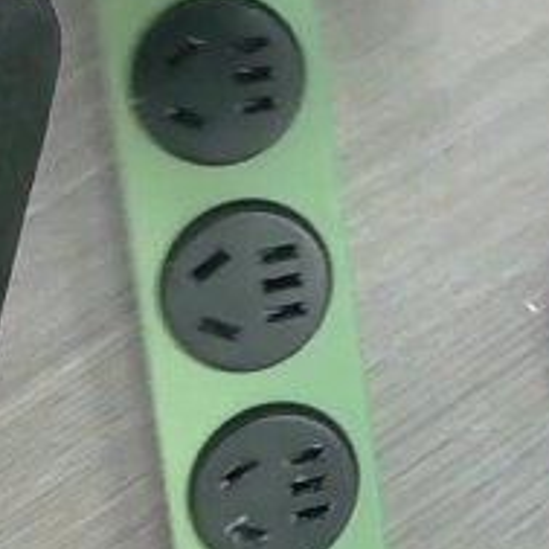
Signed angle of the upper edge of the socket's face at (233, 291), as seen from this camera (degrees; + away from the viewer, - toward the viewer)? -20
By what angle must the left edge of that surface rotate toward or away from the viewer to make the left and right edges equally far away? turn it 6° away from the viewer
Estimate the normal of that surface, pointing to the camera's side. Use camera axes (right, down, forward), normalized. x=0.13, y=0.33, z=-0.93
